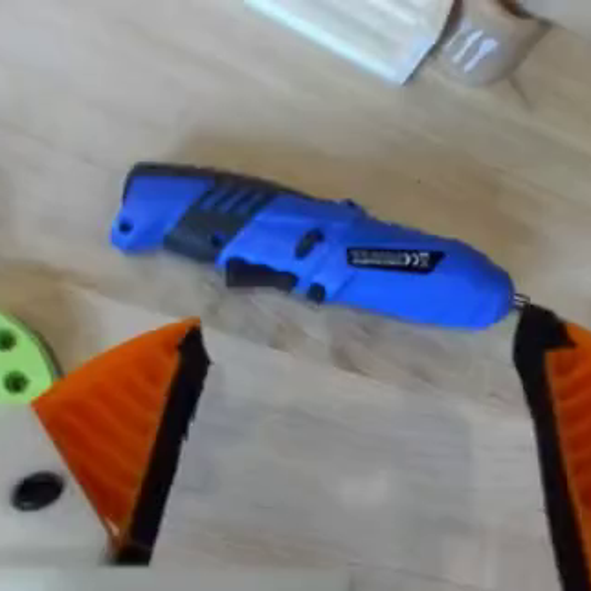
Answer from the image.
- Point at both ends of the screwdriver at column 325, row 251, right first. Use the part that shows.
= column 523, row 310 and column 121, row 190
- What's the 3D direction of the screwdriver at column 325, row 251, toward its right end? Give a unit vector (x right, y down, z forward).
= (0.96, 0.27, 0.11)
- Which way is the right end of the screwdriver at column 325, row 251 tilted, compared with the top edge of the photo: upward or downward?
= down
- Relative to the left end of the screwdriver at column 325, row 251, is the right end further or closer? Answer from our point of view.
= further
